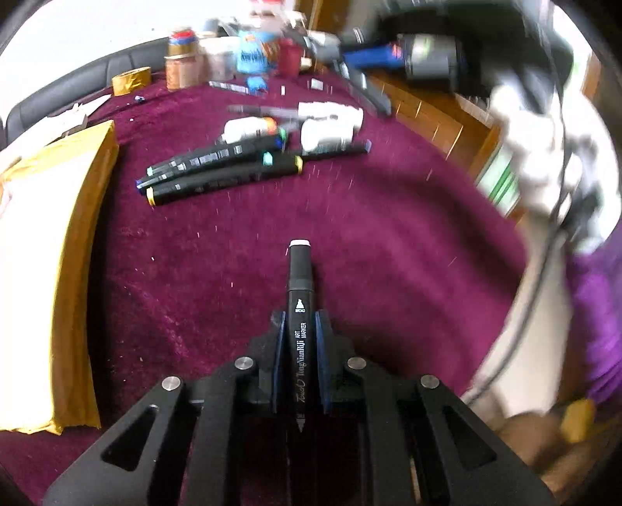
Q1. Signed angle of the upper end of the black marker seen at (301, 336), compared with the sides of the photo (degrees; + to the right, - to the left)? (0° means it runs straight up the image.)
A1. -1

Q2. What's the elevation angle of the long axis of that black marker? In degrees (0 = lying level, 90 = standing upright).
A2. 1 deg

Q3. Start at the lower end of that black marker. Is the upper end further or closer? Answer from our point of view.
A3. further

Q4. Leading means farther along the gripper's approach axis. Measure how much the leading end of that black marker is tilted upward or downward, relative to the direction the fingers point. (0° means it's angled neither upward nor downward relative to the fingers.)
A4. upward by 40 deg

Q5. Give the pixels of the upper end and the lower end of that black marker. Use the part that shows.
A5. (300, 239) and (303, 431)

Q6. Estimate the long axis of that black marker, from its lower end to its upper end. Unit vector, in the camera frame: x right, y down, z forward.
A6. (-0.04, -0.81, 0.58)

